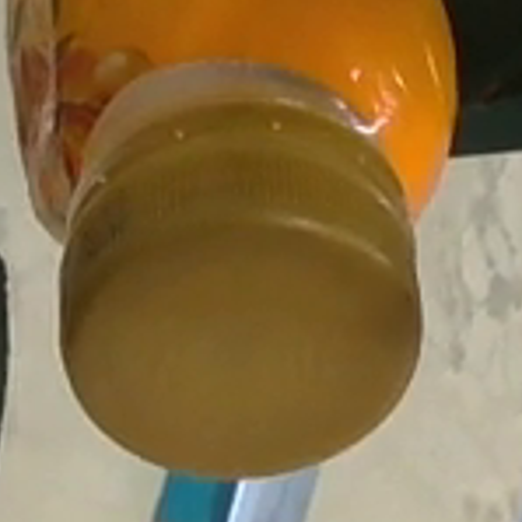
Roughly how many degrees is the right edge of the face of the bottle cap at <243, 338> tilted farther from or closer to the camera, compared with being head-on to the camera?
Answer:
farther from the camera by 5°
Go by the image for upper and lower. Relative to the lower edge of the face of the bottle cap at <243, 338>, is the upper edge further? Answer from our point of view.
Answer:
no
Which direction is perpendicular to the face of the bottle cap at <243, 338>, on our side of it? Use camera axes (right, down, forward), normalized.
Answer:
[0.08, 0.59, -0.80]
